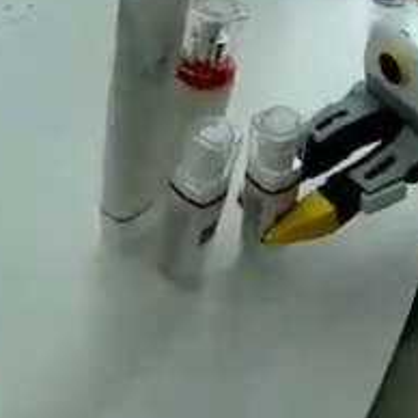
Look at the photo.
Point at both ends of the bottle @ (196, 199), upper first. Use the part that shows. (218, 116) and (175, 283)
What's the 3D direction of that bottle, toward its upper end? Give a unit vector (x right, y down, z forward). (0.21, -0.74, -0.64)
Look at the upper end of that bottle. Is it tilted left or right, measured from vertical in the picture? Right
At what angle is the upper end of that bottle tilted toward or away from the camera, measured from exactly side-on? Toward the camera by 41°
